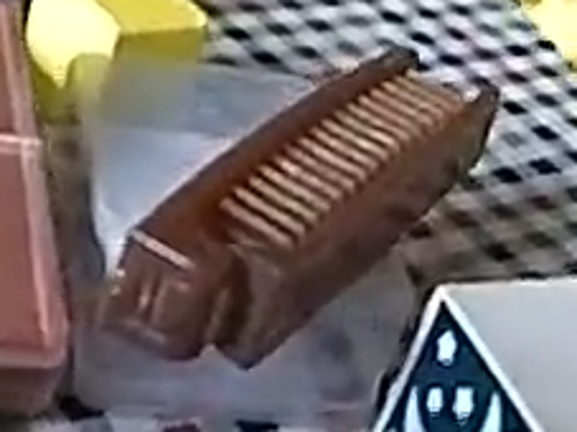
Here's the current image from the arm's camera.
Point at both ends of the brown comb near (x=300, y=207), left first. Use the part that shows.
(x=115, y=340) and (x=477, y=64)
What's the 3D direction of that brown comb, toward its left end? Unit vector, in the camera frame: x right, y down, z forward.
(-0.45, 0.31, -0.84)
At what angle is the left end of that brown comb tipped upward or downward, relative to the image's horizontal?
down by 37 degrees
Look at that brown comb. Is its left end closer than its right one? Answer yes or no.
yes
